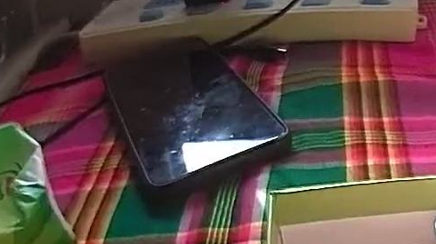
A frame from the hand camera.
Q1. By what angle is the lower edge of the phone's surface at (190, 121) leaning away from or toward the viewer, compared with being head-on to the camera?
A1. 59 degrees toward.

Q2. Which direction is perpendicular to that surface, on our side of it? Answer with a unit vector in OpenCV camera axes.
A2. [-0.18, -0.84, -0.51]

